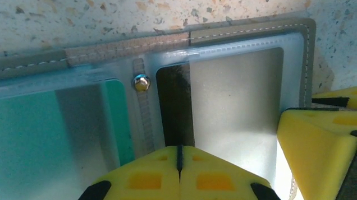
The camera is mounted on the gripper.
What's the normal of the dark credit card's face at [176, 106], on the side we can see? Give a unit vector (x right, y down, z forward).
x=0.25, y=0.35, z=-0.90

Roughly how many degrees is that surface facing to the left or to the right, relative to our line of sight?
15° right.

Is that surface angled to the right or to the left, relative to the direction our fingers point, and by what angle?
16° right.

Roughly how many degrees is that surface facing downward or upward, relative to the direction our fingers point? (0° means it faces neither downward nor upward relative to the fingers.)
12° up.

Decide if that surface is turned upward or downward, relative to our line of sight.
Down.

